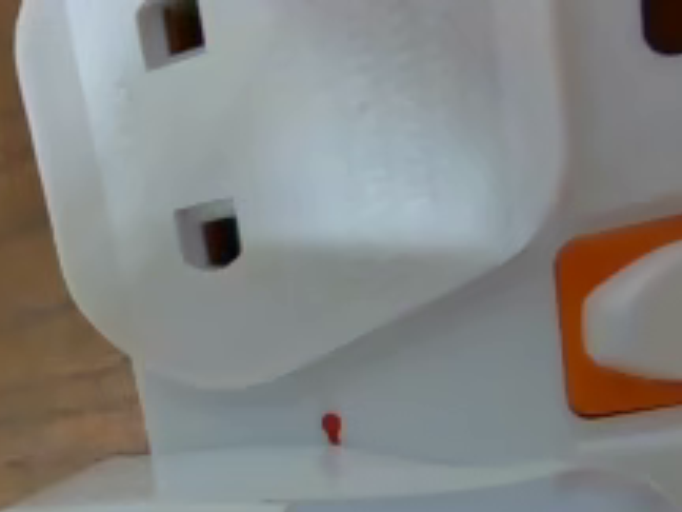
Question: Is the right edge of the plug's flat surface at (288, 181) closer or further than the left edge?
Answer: closer

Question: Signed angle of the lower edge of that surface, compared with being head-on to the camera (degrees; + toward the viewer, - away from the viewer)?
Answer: -3

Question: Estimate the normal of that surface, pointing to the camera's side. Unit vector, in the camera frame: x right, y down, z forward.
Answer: [-0.31, 0.11, -0.95]

